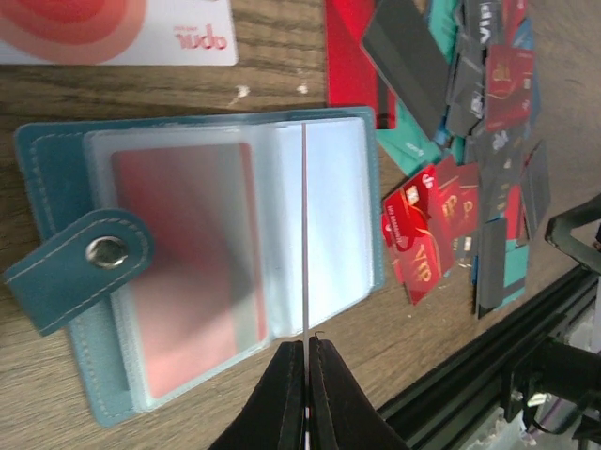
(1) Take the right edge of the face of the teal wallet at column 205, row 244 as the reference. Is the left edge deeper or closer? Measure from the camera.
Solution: Closer
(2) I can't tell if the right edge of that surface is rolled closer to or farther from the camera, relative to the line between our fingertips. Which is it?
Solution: Farther
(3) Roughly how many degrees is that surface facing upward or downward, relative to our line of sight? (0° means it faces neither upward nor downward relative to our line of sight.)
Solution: 11 degrees down
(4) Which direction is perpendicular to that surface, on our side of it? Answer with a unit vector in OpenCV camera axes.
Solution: (0.67, 0.13, -0.73)
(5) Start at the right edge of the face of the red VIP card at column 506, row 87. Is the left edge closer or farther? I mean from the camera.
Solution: Closer
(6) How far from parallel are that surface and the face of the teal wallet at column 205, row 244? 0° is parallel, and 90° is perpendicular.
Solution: 3 degrees
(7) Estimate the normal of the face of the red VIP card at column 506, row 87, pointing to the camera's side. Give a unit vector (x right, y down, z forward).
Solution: (0.63, 0.16, -0.76)
